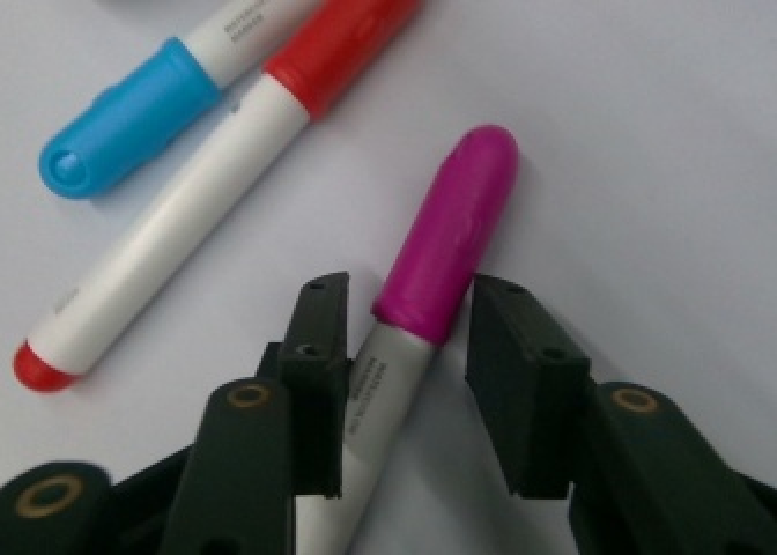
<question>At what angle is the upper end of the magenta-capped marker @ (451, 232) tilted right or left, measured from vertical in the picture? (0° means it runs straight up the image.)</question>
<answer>23 degrees right</answer>
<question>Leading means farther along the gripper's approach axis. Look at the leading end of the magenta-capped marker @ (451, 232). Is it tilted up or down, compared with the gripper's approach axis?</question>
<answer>Up</answer>
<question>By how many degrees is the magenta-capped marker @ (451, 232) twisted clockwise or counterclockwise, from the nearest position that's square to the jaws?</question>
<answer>25 degrees clockwise</answer>
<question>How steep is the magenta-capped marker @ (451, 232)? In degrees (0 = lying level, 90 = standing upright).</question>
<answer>1 degree</answer>
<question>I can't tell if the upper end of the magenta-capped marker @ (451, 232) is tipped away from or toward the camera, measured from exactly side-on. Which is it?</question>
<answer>Away</answer>
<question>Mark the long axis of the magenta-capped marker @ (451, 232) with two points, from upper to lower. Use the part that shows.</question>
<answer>(497, 126) and (407, 332)</answer>
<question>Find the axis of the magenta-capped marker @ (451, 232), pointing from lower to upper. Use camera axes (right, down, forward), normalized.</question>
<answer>[0.40, -0.91, 0.08]</answer>
